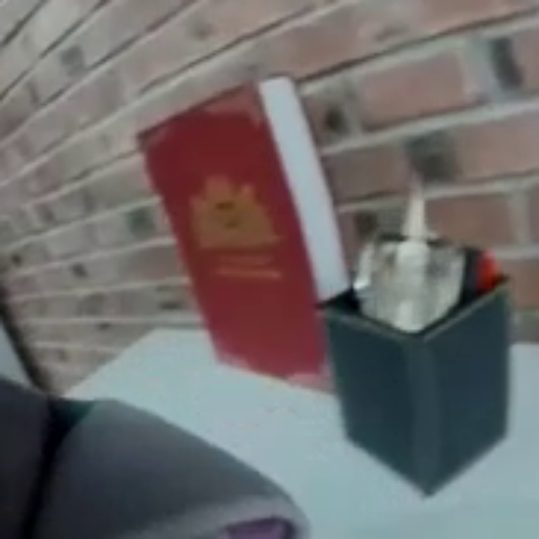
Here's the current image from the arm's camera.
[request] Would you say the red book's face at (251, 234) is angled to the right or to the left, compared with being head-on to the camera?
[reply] Left.
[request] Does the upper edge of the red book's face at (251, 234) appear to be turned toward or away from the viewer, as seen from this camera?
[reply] Toward.
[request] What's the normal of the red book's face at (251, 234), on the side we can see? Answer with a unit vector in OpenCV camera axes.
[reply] x=-0.63, y=0.40, z=-0.67
